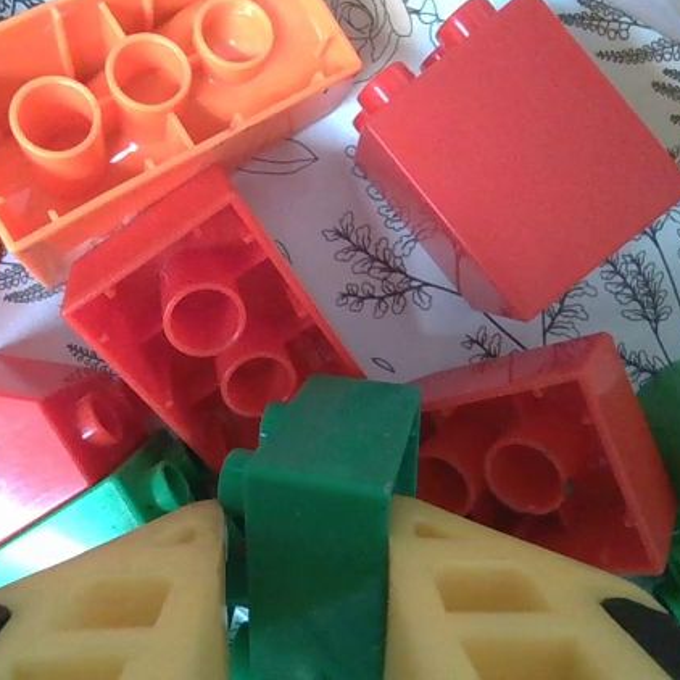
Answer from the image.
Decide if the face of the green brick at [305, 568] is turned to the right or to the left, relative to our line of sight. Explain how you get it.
Normal (right, down, forward): [-0.18, 0.30, -0.93]
Result: Left
